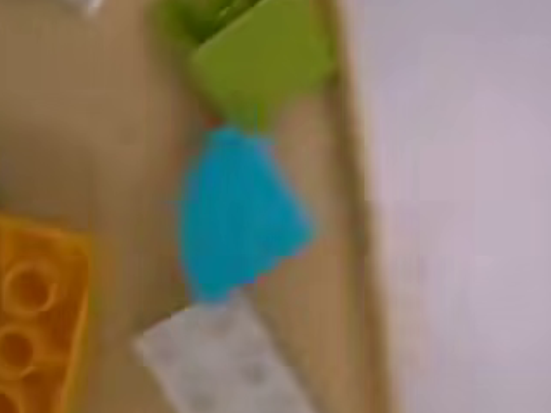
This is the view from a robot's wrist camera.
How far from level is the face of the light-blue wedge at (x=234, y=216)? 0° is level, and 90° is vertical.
5 degrees.
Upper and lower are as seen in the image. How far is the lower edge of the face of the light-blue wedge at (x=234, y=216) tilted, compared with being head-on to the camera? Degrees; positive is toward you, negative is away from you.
-3
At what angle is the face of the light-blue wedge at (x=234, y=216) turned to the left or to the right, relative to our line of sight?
To the left by 7 degrees.
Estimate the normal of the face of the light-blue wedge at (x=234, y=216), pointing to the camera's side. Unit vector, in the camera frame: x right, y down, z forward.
x=-0.06, y=0.03, z=-1.00
